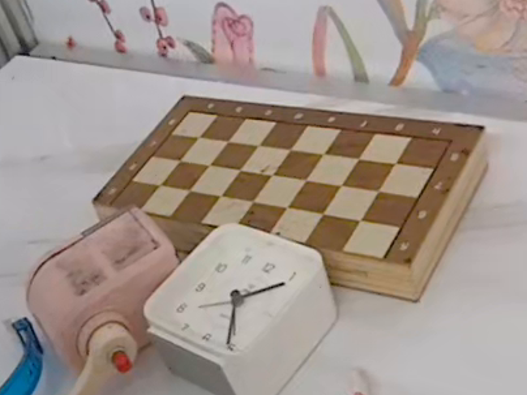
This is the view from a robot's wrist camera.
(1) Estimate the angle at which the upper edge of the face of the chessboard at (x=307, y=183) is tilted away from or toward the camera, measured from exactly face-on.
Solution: Away by 53°.
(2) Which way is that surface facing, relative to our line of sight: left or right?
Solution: Left.
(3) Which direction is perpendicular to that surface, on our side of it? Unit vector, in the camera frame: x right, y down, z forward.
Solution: (-0.27, -0.77, -0.58)
